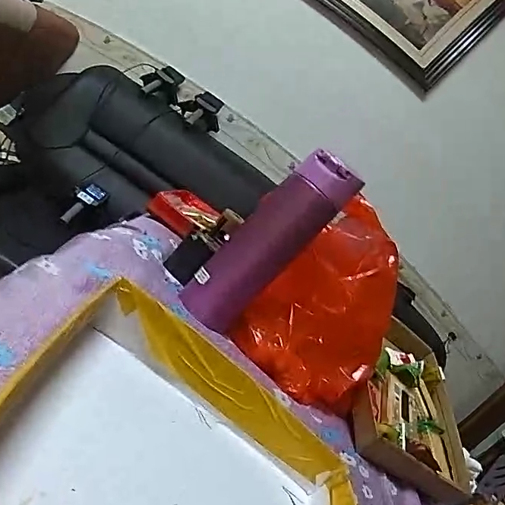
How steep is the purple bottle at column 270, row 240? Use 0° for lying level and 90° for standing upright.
81°
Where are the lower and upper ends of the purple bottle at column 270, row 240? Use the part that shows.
column 197, row 319 and column 344, row 163
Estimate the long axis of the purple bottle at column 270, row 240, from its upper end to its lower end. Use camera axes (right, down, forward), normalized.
[-0.67, 0.74, 0.01]
